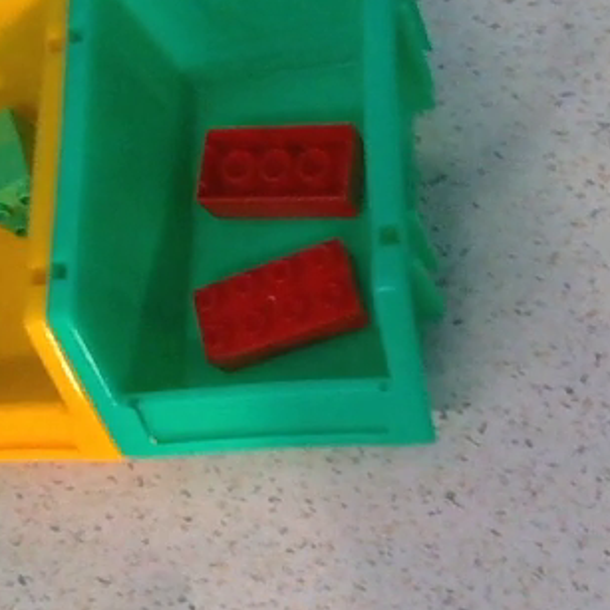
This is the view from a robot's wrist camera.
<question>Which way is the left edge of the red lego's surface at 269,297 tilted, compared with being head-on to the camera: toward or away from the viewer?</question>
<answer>Away.</answer>
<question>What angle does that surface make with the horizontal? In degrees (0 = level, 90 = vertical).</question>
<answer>3°.</answer>
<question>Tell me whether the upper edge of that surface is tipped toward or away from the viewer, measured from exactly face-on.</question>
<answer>Away.</answer>
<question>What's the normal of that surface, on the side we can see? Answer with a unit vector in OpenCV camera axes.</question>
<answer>(-0.31, -0.29, -0.91)</answer>
